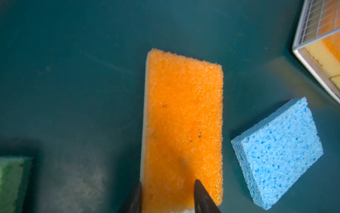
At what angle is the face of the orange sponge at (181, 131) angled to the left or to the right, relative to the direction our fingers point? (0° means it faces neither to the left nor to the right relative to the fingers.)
21 deg to the right.
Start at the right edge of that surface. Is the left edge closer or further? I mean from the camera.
Closer.
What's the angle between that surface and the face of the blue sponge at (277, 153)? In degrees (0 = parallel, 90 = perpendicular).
2 deg.
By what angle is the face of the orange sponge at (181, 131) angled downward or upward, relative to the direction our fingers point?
31 deg upward.
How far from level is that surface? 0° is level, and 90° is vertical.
2 deg.
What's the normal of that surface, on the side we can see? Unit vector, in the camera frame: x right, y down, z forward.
x=0.34, y=-0.16, z=-0.93
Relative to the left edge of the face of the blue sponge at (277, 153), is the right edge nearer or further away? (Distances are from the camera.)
Further away.
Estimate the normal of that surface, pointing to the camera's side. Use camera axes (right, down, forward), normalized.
x=0.31, y=-0.14, z=-0.94
